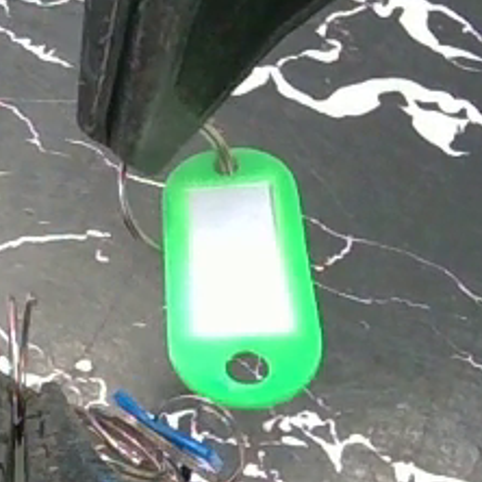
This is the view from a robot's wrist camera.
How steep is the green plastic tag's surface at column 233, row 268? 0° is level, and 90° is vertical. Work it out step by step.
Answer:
Normal (right, down, forward): x=0.04, y=-0.51, z=-0.86
Up: x=0.17, y=-0.51, z=-0.84
Result: 8 deg
